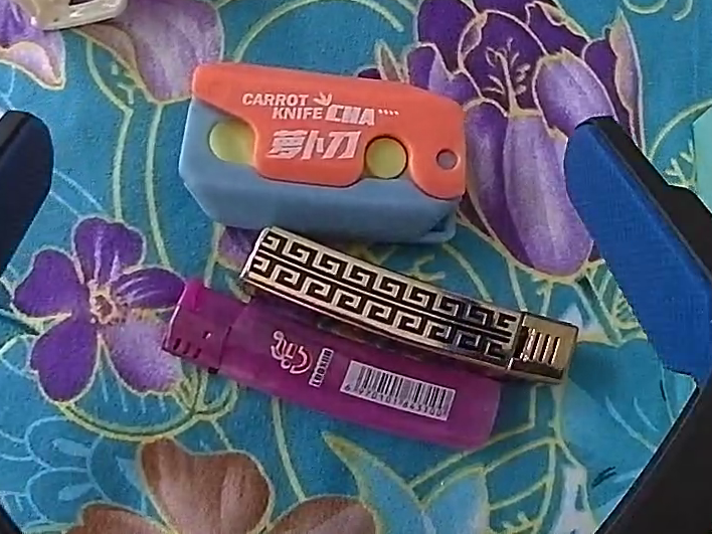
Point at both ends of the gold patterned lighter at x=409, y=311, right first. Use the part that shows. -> x=570, y=360 and x=252, y=247
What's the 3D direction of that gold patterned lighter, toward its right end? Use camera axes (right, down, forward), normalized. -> (0.92, 0.39, 0.06)
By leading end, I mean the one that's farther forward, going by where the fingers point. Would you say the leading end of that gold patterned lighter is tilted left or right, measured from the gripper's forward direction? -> Left
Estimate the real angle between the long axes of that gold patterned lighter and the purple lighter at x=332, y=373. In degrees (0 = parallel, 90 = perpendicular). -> 3°
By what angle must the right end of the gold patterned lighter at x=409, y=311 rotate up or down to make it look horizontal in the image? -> Turn it 20° up
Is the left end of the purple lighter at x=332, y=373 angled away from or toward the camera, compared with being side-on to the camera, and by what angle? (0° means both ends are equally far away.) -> 8° toward the camera
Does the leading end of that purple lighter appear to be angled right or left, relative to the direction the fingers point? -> Left
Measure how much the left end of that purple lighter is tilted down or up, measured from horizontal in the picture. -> 19° up
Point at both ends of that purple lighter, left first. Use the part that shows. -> x=173, y=308 and x=498, y=417
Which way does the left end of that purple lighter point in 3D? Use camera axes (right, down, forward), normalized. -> (-0.93, -0.36, -0.10)
